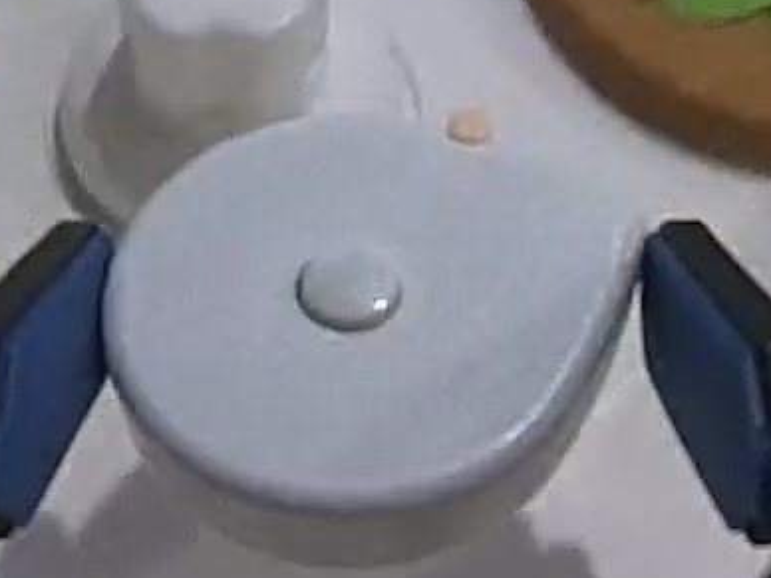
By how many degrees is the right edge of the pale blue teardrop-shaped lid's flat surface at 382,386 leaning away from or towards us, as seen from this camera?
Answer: towards by 1 deg
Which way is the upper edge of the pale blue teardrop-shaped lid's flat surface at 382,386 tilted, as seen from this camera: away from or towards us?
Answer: away
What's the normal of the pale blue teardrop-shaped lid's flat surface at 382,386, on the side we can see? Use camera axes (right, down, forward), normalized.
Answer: x=-0.01, y=-0.58, z=-0.82
